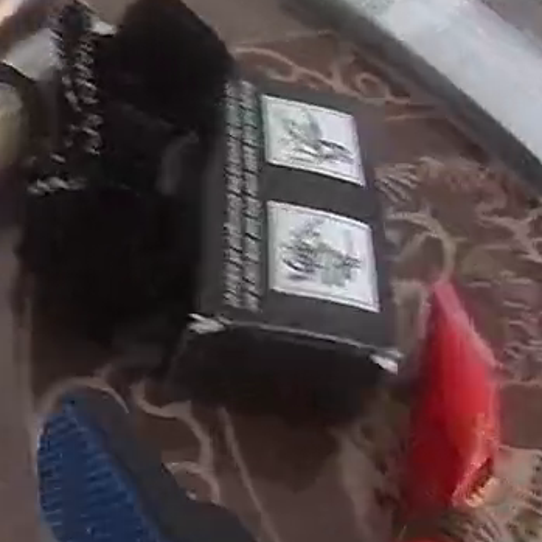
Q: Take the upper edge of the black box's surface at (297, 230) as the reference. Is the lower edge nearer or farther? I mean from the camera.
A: Nearer.
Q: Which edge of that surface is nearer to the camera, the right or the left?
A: Left.
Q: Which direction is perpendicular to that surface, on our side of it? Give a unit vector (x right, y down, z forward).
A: x=0.28, y=-0.64, z=-0.71
